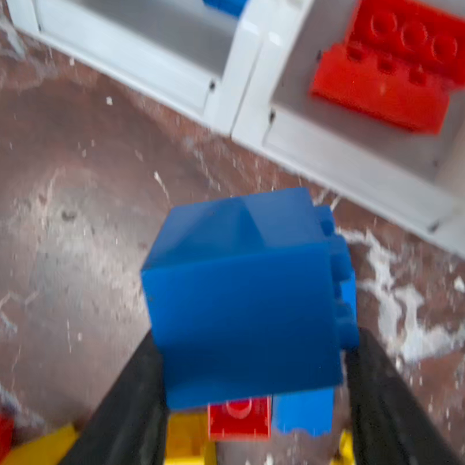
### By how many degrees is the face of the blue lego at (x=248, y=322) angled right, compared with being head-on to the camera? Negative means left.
-1

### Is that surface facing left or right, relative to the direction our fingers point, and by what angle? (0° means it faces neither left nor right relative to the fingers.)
0 deg.

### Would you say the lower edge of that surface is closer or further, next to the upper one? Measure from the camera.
Further.

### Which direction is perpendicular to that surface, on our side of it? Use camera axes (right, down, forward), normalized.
(-0.05, 0.43, -0.90)

